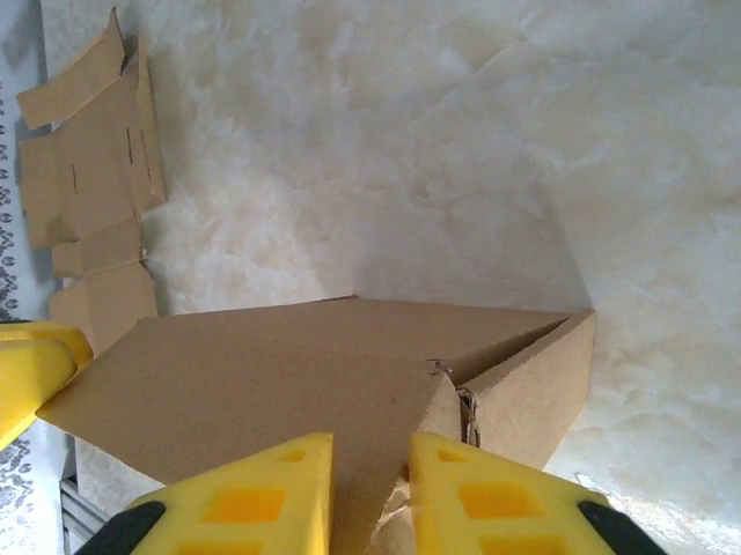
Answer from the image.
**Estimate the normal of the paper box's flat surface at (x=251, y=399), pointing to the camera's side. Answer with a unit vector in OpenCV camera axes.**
[-0.32, -0.80, -0.50]

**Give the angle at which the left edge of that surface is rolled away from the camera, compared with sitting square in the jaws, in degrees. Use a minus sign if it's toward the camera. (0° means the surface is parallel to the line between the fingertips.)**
19

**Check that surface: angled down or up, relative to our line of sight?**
up

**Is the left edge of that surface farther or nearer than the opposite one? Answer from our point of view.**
farther

